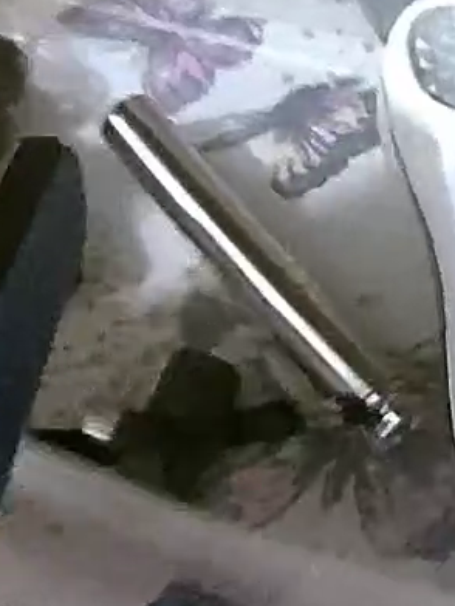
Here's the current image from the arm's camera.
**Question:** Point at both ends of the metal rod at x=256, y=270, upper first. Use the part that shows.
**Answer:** x=118, y=103 and x=400, y=431

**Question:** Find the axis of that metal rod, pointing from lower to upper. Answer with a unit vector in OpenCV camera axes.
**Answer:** (-0.58, -0.73, 0.37)

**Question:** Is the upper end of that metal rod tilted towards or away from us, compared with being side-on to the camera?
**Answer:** away

